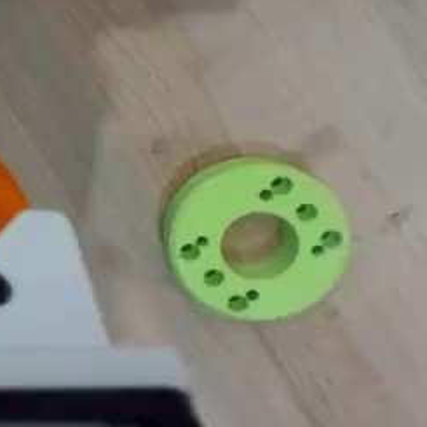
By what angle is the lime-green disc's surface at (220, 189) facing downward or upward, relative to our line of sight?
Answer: 20° down
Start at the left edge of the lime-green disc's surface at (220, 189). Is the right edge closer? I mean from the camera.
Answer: no
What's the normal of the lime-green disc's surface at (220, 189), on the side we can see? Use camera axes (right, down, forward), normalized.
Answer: [0.26, 0.36, -0.90]
